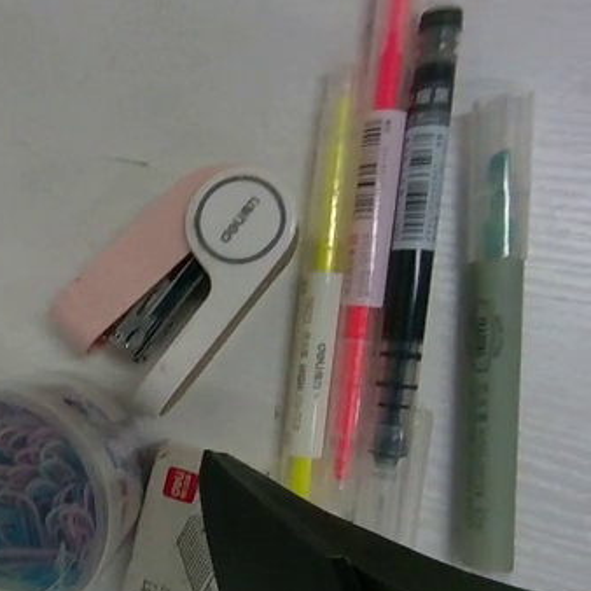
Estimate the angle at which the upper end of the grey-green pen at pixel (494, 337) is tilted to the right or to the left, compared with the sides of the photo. Right by 1°
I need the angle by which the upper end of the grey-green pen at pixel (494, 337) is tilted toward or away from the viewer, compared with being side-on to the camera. Away by 3°
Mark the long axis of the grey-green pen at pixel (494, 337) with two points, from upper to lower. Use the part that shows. (498, 96) and (488, 570)
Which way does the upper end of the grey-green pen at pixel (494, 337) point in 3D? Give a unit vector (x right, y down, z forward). (0.00, -0.99, 0.11)
